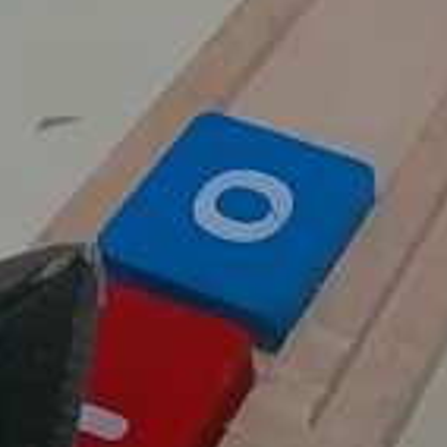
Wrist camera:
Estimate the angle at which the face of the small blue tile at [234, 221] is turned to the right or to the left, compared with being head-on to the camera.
left by 2°
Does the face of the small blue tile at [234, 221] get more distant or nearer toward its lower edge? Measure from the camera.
nearer
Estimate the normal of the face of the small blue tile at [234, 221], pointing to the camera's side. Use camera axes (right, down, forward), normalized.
x=-0.04, y=-0.67, z=-0.75
